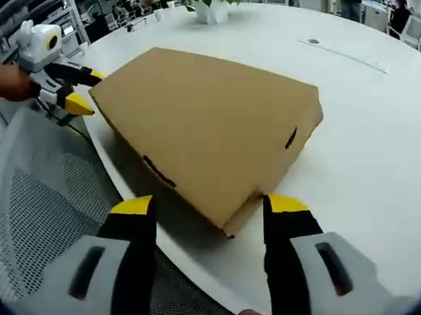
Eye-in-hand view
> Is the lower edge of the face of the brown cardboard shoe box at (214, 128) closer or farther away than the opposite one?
closer
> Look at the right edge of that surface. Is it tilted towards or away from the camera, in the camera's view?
towards
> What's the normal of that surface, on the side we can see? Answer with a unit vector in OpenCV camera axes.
(-0.20, -0.51, -0.84)
